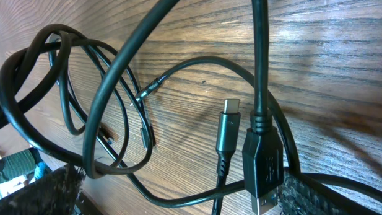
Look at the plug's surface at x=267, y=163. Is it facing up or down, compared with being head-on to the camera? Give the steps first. Normal (right, down, forward): [0.34, 0.15, -0.93]
Result: down
